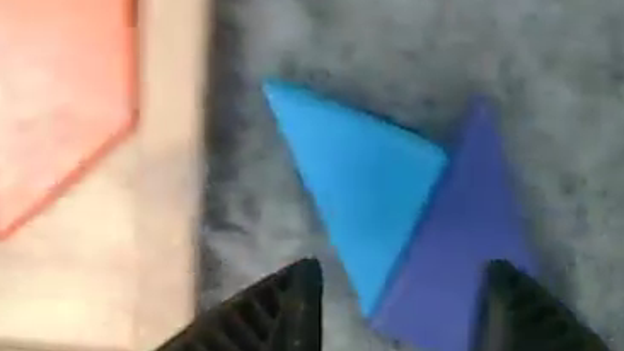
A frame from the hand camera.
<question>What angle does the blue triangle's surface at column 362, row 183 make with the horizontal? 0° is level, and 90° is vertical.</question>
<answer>3 degrees</answer>
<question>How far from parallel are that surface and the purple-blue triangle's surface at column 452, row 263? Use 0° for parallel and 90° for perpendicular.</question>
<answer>0 degrees</answer>
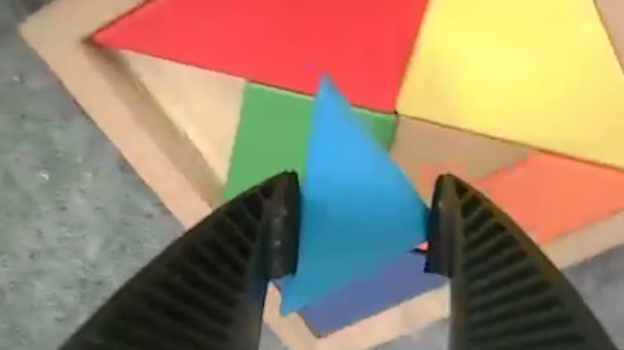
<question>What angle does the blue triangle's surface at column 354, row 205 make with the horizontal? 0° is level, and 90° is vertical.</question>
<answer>24 degrees</answer>
